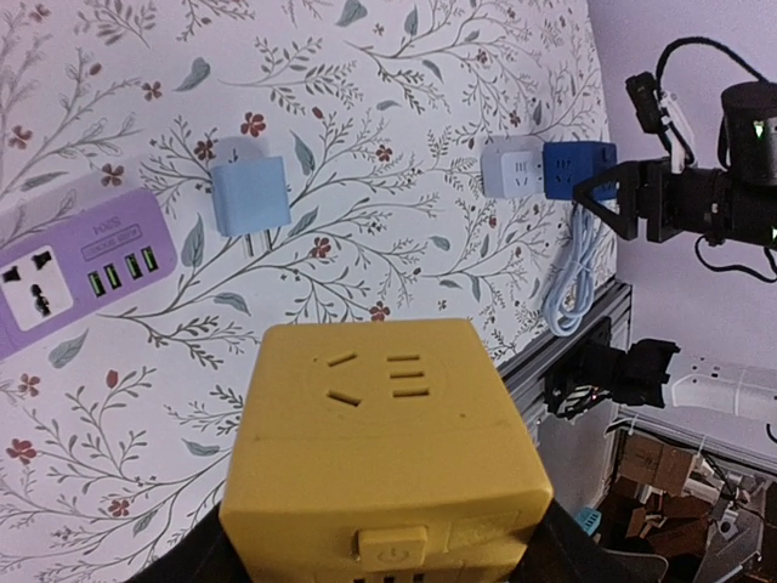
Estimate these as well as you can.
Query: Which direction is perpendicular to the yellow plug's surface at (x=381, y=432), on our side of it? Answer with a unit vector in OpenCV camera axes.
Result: [0.00, -0.88, -0.47]
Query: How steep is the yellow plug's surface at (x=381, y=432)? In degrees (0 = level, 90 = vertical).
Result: 77°.
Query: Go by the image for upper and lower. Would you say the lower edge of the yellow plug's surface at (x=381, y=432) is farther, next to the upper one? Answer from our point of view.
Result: No.
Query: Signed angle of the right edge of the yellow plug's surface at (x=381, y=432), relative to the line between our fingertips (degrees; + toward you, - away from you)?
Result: 0
